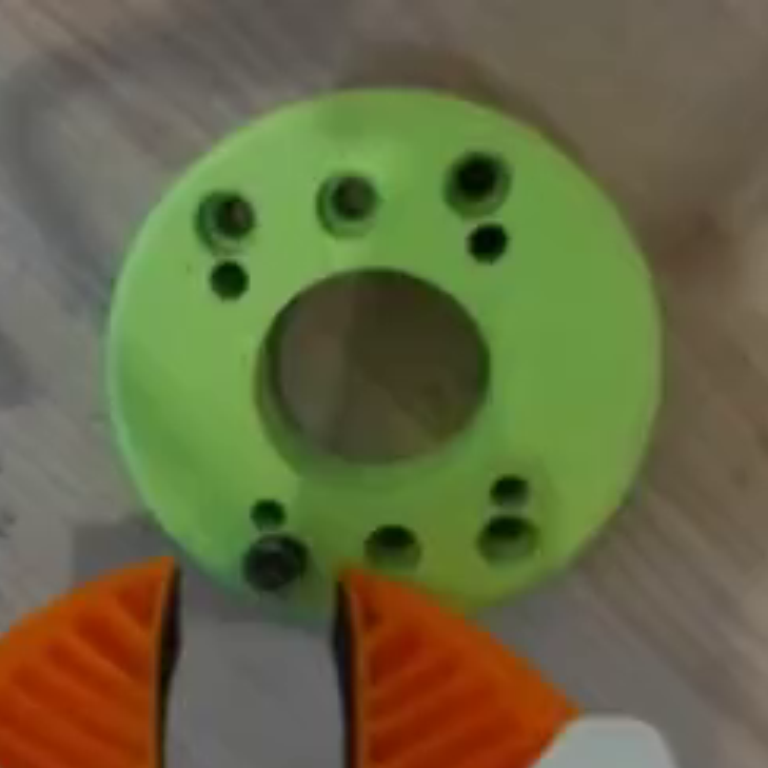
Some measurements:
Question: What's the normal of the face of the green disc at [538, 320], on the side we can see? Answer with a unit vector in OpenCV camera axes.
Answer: x=-0.05, y=0.27, z=-0.96

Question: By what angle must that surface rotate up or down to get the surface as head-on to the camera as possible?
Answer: Turn it up by 13 degrees

